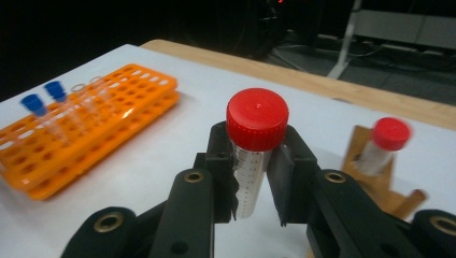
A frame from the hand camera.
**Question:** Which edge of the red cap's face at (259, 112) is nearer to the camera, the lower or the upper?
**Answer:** Lower.

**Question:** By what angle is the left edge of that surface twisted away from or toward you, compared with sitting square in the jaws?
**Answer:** 2 degrees toward.

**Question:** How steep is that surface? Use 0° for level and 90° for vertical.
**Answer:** 12 degrees.

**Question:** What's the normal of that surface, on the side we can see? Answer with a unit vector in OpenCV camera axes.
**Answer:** [0.04, -0.61, -0.79]

